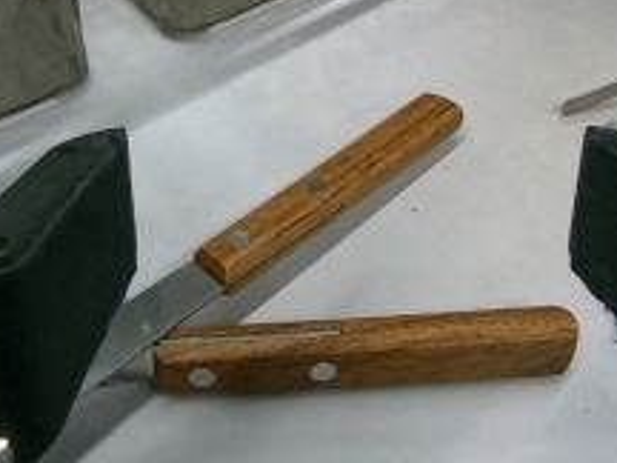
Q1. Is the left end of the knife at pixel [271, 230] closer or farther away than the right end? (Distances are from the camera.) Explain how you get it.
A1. Ends: left [70, 373]; right [453, 100]
Axis, right to left (right, down, forward): x=-0.72, y=0.53, z=-0.46
Result: closer

